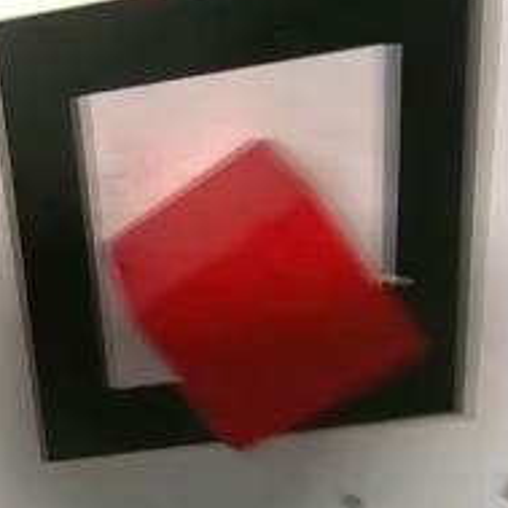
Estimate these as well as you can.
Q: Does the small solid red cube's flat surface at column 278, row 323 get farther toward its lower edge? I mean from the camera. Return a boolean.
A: true
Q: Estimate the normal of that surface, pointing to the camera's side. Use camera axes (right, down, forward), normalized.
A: (0.21, 0.34, -0.92)
